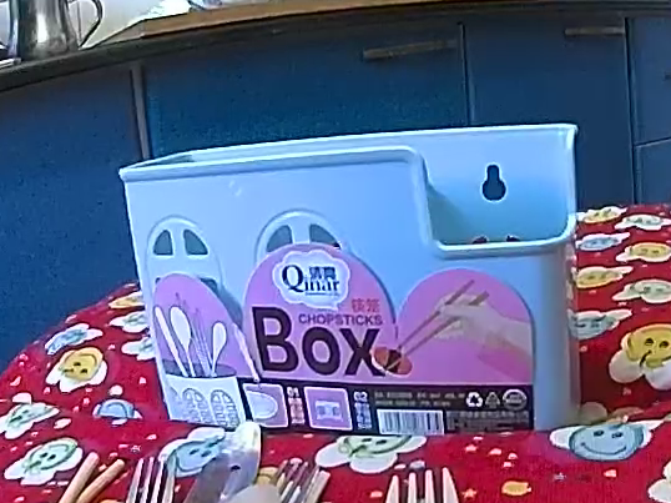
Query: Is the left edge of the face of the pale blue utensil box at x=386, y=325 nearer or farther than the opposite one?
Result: Farther.
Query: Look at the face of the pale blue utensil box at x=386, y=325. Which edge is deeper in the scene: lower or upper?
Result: Lower.
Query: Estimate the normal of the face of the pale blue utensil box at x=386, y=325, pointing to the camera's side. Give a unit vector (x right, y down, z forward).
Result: x=-0.33, y=0.24, z=-0.91
